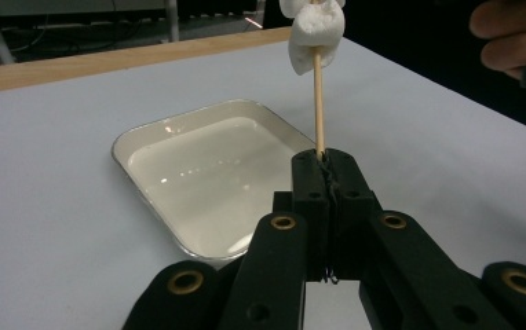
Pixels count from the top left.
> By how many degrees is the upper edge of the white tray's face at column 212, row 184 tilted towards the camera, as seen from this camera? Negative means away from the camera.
-43
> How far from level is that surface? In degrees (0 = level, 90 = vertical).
0°
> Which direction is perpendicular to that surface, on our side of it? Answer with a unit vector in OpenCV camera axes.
[0.11, -0.73, -0.68]
